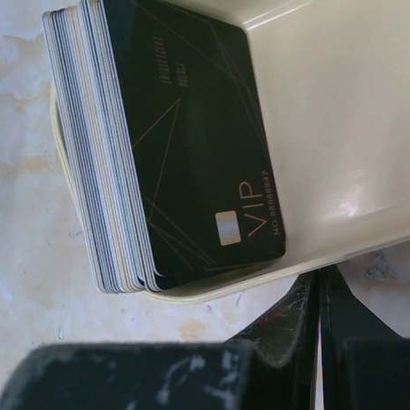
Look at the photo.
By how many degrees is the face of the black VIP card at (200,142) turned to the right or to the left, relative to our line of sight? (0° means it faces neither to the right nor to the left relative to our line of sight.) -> 38 degrees right
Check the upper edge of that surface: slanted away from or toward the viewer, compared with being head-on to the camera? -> away
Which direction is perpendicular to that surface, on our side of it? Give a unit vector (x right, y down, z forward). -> [0.59, -0.19, -0.78]
